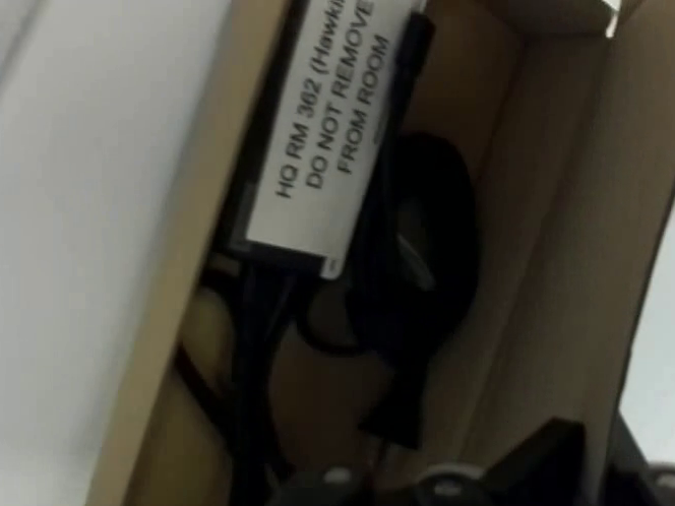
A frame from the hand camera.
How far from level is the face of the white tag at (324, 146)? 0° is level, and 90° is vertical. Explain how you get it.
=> Normal (right, down, forward): x=0.45, y=0.29, z=-0.85
Up: x=0.43, y=0.37, z=-0.83
Result: 4°
